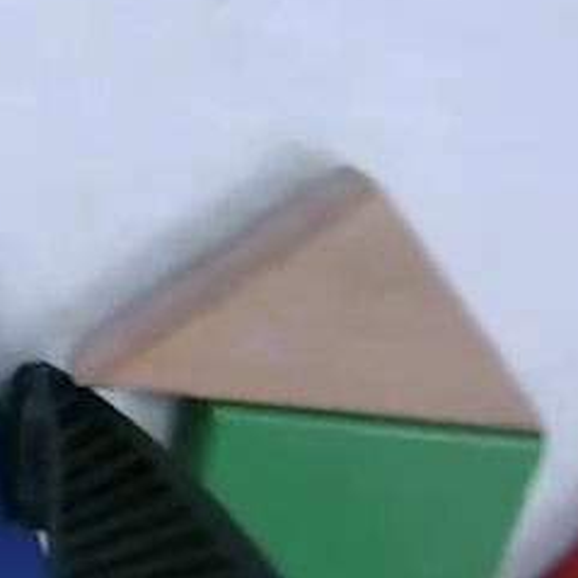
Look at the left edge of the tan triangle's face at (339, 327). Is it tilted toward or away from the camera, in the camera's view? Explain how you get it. Normal (right, down, forward): [0.25, 0.43, -0.87]
Result: Toward.
